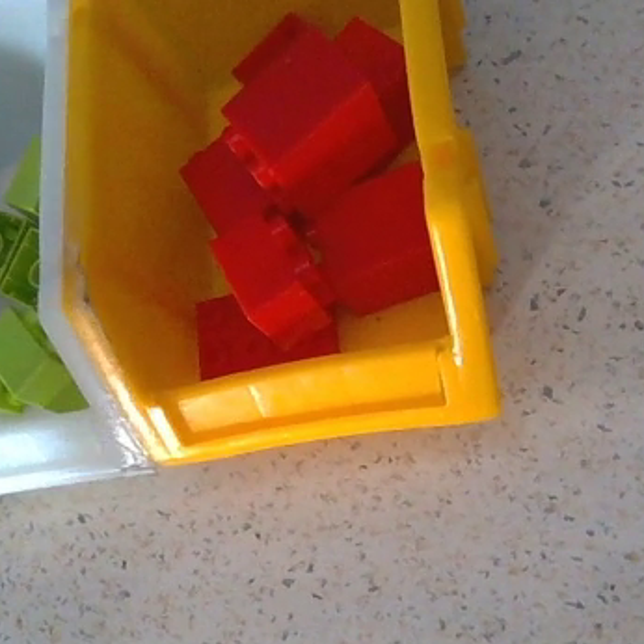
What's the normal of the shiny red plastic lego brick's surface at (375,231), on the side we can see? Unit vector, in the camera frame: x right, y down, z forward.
(-0.34, -0.25, -0.91)
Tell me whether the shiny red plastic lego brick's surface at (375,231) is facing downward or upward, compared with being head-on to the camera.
Up
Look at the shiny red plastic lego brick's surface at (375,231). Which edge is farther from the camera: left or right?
Left
